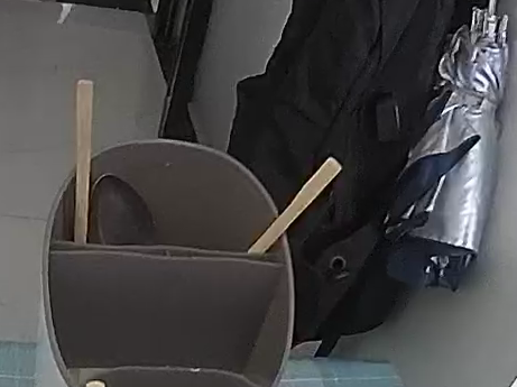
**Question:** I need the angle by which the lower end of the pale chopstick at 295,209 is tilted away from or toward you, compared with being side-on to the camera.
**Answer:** away from me by 19°

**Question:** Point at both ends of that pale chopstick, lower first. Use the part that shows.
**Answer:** 252,256 and 337,161

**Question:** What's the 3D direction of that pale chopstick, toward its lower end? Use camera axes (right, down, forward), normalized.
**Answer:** [-0.61, 0.71, 0.34]

